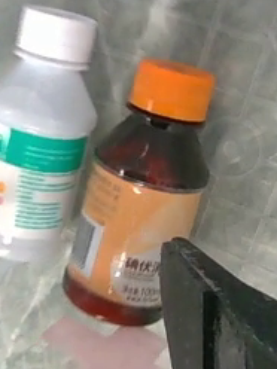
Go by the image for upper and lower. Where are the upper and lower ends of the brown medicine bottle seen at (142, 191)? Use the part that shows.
(180, 63) and (104, 320)

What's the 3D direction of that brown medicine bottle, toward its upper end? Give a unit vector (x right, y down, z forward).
x=0.28, y=-0.96, z=-0.05

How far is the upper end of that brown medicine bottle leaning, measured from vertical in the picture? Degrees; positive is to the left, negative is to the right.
-17

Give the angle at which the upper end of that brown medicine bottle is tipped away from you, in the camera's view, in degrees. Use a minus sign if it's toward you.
-4

